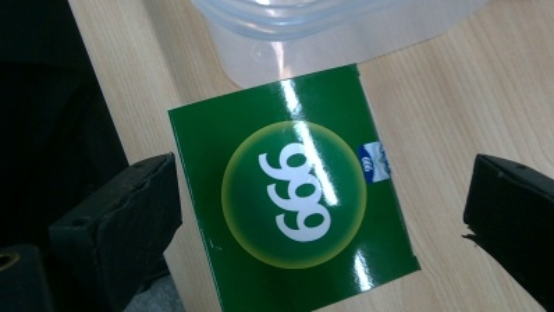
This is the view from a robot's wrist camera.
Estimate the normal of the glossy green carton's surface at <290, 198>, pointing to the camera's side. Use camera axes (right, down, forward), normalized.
[0.05, -0.05, -1.00]
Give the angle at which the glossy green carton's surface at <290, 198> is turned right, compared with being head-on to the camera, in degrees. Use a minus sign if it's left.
5
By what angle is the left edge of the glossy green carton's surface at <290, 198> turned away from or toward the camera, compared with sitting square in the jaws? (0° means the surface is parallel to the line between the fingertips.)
Toward the camera by 6 deg.
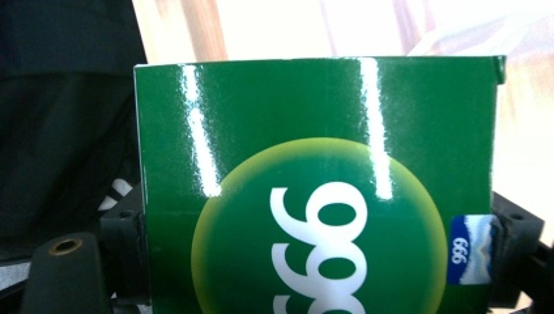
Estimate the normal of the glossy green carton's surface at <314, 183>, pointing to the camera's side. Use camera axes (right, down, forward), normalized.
[-0.01, 0.12, -0.99]
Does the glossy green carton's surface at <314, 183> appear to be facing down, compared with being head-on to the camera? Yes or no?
Yes.
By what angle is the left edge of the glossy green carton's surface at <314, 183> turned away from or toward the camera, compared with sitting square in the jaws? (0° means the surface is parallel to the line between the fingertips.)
Away from the camera by 1 deg.
